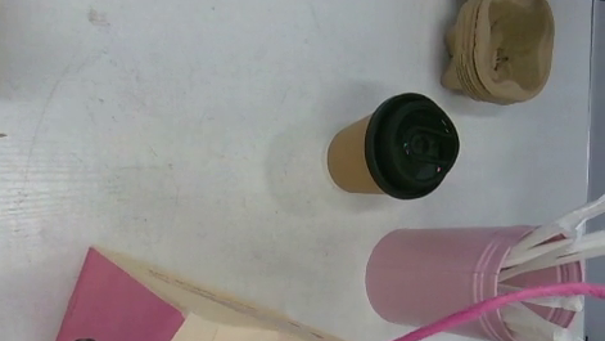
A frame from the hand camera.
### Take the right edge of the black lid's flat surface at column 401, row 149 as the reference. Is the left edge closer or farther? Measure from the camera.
closer

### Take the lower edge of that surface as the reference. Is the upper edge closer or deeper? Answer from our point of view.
deeper

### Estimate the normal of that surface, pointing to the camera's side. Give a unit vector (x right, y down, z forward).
x=0.53, y=-0.16, z=-0.84

